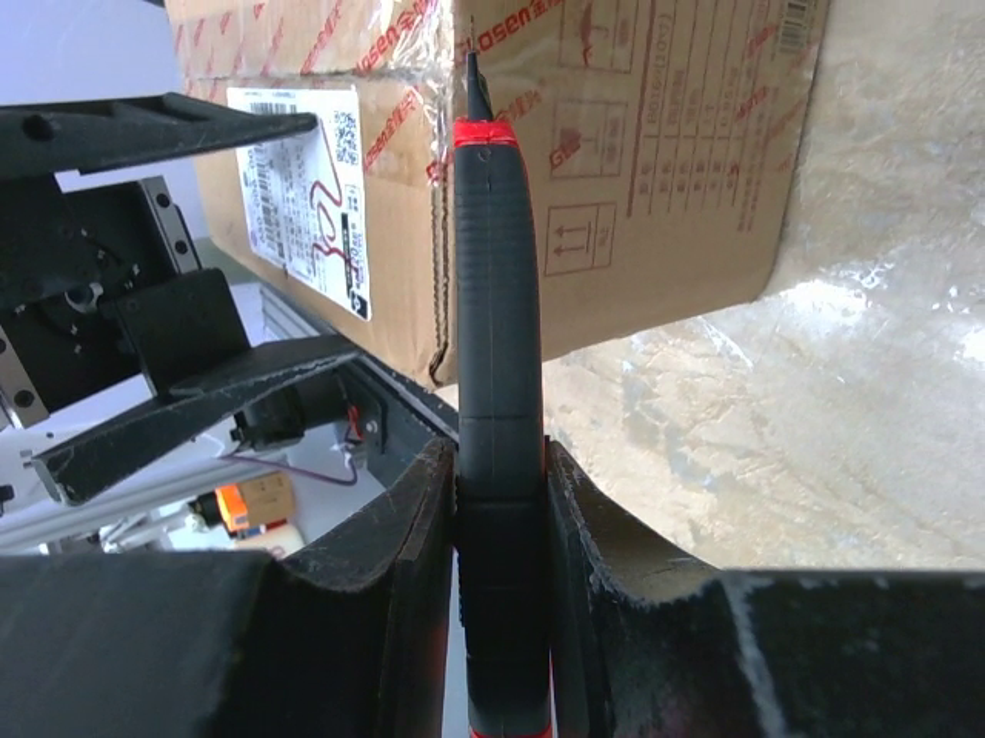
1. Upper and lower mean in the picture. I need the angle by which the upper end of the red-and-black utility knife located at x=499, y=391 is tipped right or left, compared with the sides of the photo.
left by 2 deg
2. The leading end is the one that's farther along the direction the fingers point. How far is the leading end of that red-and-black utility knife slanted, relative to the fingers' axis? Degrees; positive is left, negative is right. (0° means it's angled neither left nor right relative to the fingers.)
2
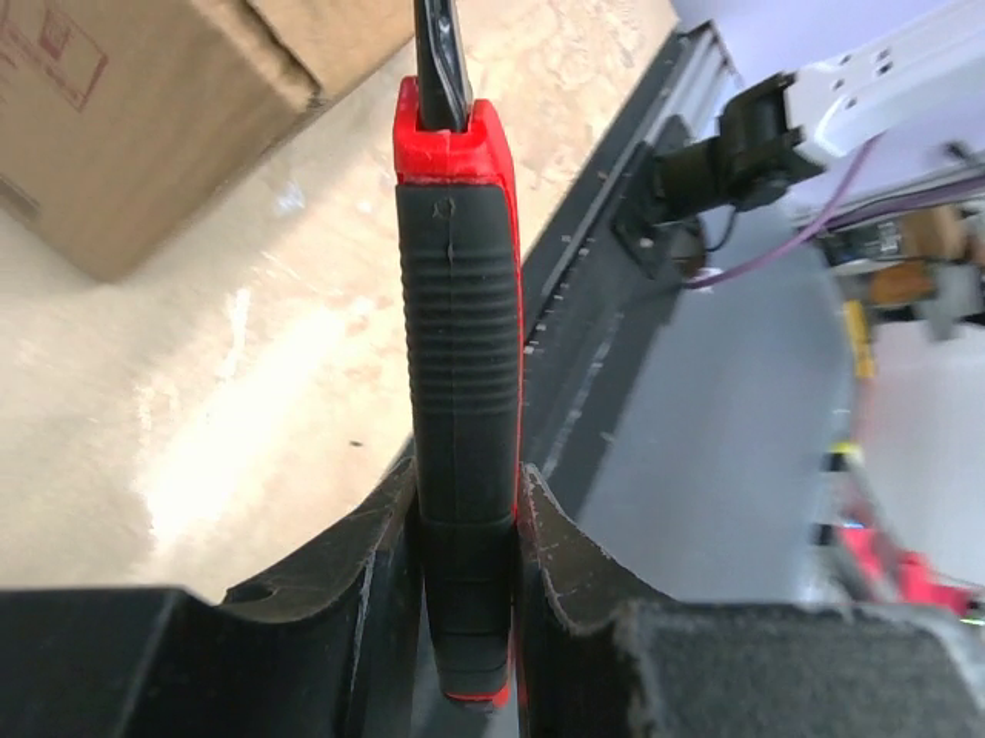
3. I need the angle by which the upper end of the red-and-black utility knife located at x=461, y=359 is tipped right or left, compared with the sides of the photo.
left by 2 deg
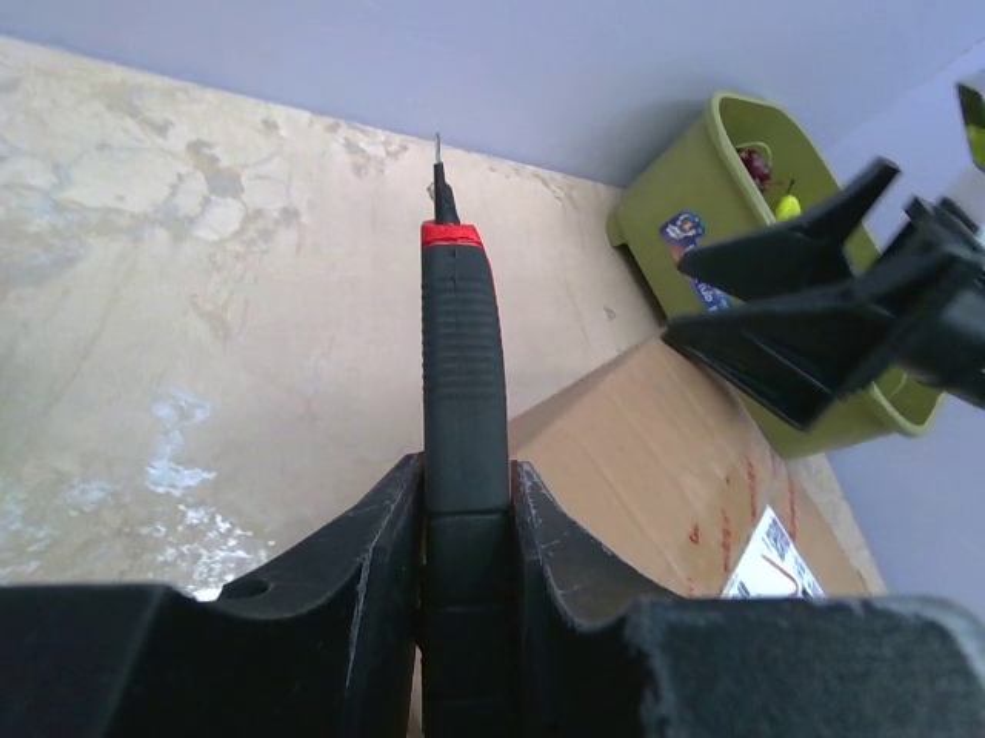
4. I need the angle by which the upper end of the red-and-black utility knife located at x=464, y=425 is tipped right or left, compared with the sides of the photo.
left by 2 deg
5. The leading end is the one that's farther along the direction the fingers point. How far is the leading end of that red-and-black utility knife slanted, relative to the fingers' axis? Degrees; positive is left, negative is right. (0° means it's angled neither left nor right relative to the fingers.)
4
